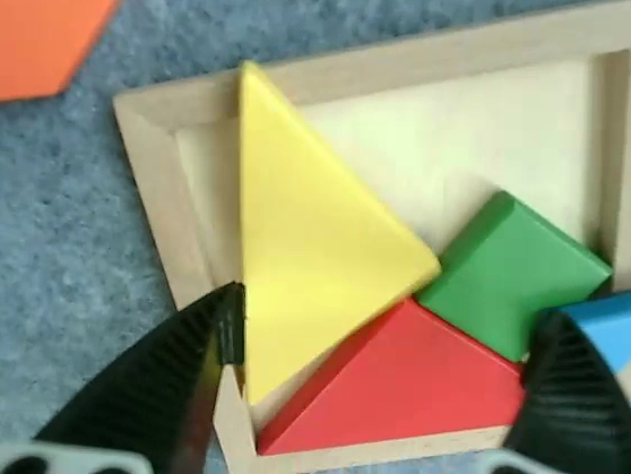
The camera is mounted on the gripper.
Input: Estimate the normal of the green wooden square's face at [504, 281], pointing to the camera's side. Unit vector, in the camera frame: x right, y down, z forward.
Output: (0.11, 0.40, -0.91)
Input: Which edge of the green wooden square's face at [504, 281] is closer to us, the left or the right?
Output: the left edge
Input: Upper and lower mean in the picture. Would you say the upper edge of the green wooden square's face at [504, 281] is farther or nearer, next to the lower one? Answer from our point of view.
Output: nearer
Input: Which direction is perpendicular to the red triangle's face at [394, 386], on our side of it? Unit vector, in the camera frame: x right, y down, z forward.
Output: (0.08, 0.46, -0.89)
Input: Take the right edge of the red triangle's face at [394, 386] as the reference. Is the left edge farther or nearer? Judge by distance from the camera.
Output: nearer
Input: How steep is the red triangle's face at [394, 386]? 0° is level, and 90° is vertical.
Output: 3°
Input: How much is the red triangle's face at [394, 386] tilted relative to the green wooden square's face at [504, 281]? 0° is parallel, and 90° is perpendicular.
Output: 4°
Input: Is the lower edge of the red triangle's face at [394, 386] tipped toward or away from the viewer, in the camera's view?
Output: away from the viewer
